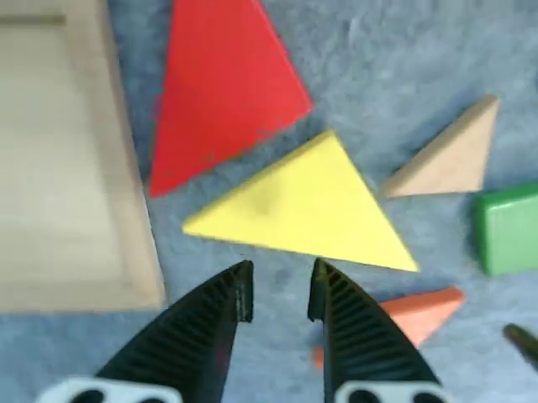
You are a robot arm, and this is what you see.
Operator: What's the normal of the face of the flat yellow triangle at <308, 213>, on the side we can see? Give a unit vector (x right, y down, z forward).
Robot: (-0.03, 0.45, -0.89)
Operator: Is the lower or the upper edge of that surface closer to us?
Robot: upper
